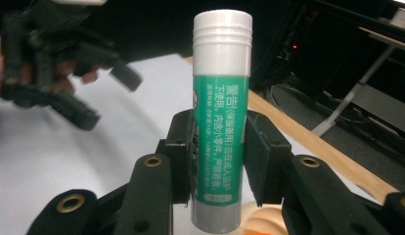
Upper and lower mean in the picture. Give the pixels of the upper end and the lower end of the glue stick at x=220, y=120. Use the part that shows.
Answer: x=224, y=10 and x=216, y=233
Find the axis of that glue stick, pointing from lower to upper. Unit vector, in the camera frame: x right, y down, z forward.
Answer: x=0.02, y=-0.99, z=-0.12
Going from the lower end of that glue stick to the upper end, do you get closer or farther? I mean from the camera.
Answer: closer
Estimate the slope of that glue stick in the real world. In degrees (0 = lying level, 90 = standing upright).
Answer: 53°
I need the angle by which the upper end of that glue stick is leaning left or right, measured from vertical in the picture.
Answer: 2° right
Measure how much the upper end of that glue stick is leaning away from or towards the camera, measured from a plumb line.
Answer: 31° away
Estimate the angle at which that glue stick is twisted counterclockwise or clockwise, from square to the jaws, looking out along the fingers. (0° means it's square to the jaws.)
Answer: 1° clockwise
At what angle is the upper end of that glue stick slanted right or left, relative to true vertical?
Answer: 26° left
